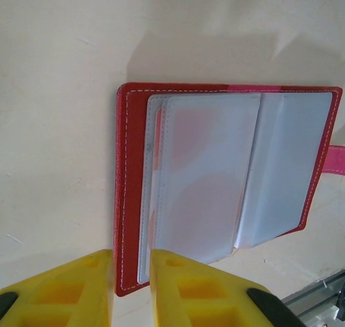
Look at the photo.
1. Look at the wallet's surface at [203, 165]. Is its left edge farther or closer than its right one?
Closer.
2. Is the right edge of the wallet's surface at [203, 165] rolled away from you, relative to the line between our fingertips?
Yep.
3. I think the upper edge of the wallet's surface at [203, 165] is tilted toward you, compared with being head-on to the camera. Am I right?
Yep.
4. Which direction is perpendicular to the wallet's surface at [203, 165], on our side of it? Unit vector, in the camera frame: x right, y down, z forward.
x=0.58, y=0.30, z=-0.76
